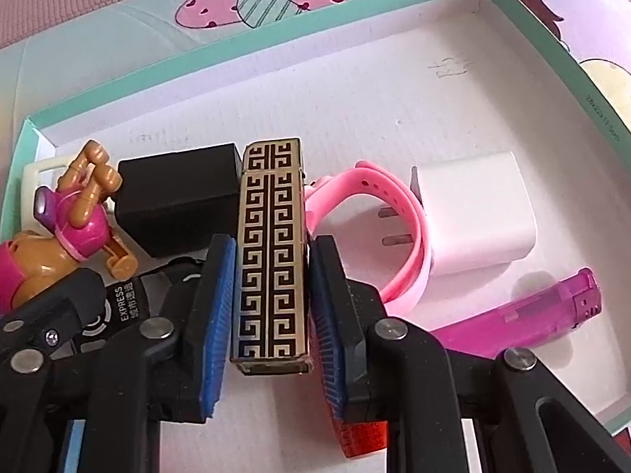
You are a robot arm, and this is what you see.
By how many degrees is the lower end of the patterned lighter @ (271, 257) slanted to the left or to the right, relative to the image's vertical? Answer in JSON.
{"direction": "none", "degrees": 0}
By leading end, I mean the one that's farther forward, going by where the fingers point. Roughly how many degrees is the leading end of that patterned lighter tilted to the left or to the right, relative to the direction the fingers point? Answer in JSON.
{"direction": "right", "degrees": 1}
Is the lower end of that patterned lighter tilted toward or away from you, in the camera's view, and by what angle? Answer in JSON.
{"direction": "toward", "degrees": 36}
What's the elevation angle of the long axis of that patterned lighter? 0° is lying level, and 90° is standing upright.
12°
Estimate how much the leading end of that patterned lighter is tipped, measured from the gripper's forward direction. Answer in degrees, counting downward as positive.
-26
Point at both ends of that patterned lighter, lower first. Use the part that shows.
(270, 375) and (272, 138)
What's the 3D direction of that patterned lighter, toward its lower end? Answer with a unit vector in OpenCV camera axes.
(0.06, 0.81, -0.58)
